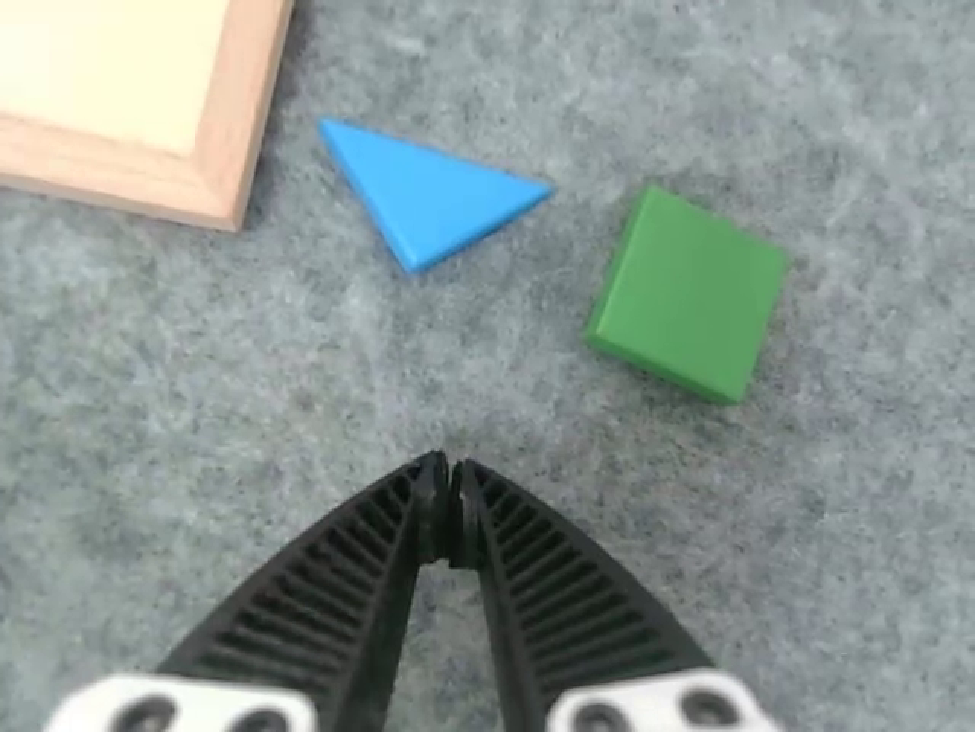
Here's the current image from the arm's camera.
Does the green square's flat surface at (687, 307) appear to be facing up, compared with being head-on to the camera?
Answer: Yes.
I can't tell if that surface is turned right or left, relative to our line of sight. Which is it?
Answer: Right.
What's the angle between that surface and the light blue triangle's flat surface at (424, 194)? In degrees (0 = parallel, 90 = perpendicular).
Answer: 2°.
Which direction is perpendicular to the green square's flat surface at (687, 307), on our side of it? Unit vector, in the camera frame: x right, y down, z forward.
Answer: (0.18, -0.11, -0.98)
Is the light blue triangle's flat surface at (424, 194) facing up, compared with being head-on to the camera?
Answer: Yes.
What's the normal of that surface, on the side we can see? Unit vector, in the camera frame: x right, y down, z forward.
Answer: (0.21, -0.13, -0.97)
